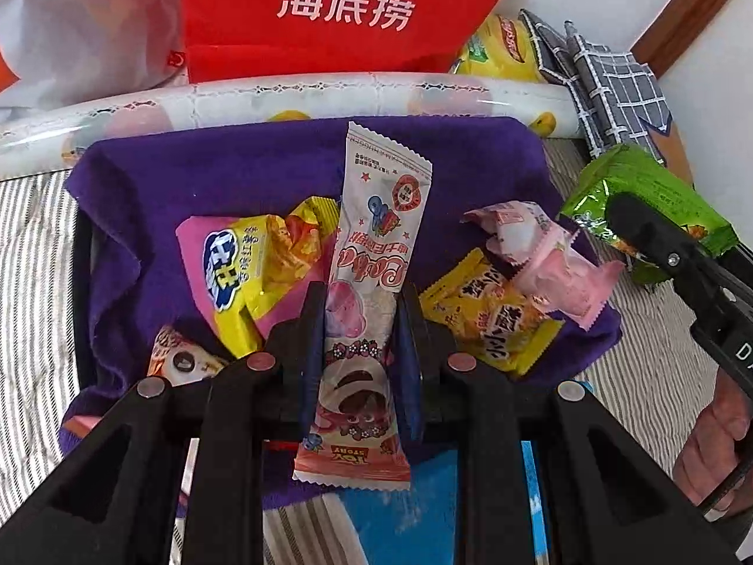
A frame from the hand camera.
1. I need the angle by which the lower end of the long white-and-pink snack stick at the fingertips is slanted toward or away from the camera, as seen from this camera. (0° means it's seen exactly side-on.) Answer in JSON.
{"direction": "toward", "degrees": 5}
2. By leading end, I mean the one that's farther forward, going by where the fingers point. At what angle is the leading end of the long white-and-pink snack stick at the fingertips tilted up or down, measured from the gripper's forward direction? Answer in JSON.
{"direction": "up", "degrees": 54}
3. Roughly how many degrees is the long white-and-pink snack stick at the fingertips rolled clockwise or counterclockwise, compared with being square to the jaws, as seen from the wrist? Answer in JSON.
{"direction": "clockwise", "degrees": 10}
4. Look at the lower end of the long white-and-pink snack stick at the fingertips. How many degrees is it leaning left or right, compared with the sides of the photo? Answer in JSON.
{"direction": "left", "degrees": 8}
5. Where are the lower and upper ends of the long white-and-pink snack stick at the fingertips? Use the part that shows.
(339, 487) and (389, 125)
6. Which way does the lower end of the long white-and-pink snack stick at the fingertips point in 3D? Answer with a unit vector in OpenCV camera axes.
[-0.13, 0.98, -0.14]
